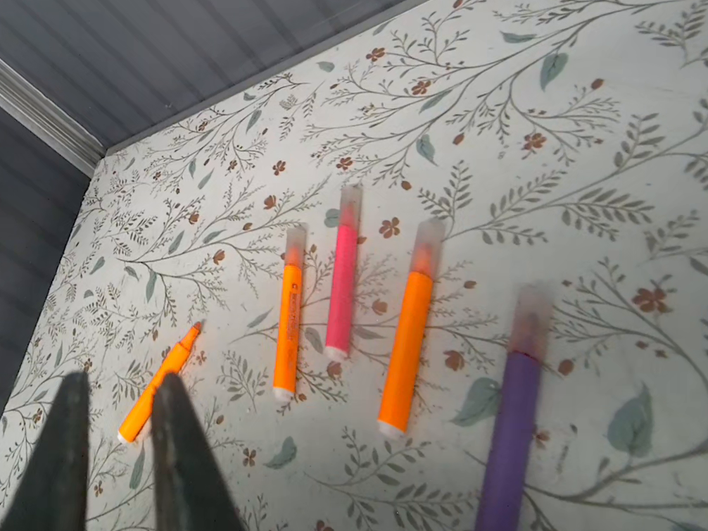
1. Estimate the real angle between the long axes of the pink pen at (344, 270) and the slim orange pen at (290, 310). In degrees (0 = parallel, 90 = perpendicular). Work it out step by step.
Ends: lower (336, 360); upper (352, 184)
Axis, upper to lower (right, down, forward): x=-0.12, y=0.89, z=-0.44
Other ends: upper (296, 226); lower (282, 402)
Other axis, lower to upper: x=0.05, y=-0.88, z=0.48
Result: 5°
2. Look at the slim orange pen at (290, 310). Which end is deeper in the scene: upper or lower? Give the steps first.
Ends: upper (296, 226); lower (282, 402)
Axis, lower to upper (right, down, forward): x=0.05, y=-0.88, z=0.48
Result: Upper
